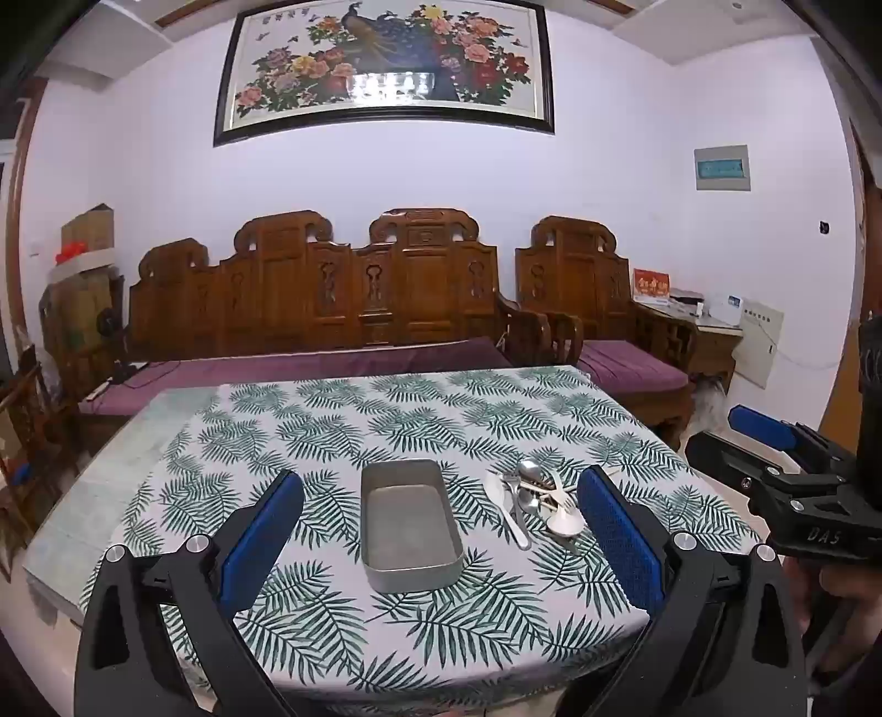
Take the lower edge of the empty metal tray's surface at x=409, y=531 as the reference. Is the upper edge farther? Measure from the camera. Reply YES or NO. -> YES
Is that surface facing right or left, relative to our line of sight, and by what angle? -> left by 4 degrees
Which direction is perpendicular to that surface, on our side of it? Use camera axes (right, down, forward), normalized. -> [0.01, -0.94, -0.34]
